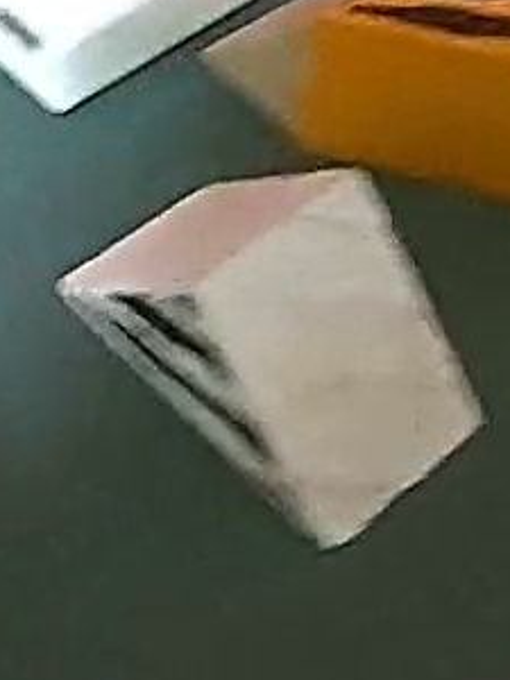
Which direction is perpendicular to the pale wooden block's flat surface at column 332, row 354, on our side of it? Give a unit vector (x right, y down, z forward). [0.46, 0.06, -0.88]
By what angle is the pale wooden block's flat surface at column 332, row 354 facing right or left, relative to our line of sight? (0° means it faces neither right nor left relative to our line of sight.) Right by 31 degrees.
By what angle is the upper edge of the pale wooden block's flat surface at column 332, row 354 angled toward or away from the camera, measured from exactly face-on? Toward by 5 degrees.
